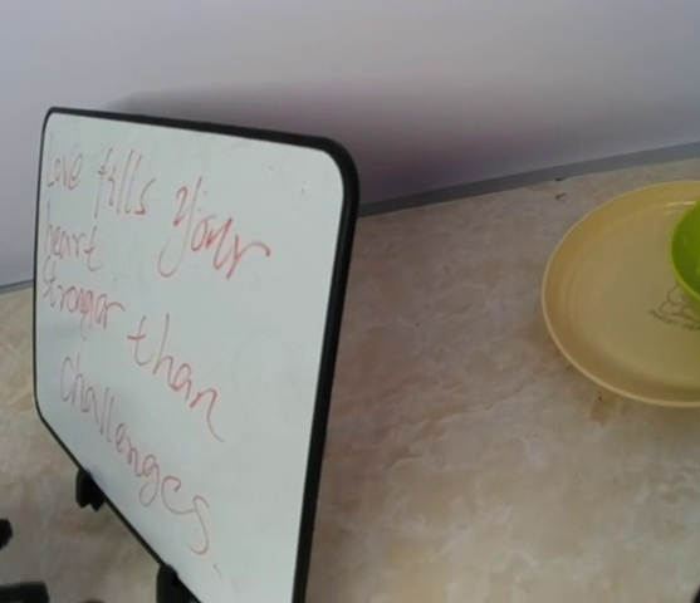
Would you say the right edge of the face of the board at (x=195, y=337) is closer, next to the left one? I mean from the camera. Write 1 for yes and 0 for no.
1

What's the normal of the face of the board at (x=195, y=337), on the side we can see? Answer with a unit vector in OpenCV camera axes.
(-0.73, 0.07, -0.68)

